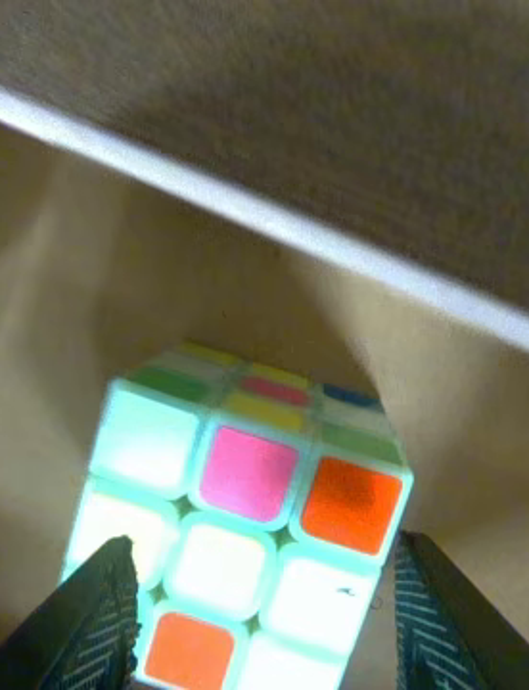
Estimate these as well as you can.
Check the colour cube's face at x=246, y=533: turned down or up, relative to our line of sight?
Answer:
Down.
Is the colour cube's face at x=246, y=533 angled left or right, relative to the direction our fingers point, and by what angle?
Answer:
3° left.
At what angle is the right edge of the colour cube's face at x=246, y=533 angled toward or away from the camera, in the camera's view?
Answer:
3° toward.
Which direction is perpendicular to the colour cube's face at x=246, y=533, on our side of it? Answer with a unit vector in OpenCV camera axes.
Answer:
(-0.02, 0.11, -0.99)
